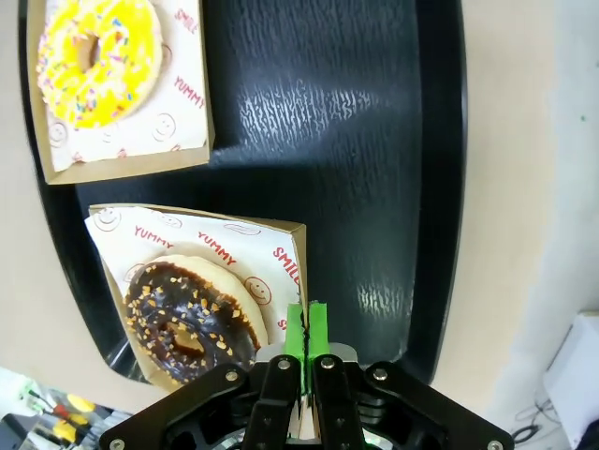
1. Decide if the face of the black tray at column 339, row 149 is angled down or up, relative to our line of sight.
down
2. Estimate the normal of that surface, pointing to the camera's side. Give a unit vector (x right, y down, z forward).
x=-0.10, y=0.38, z=-0.92
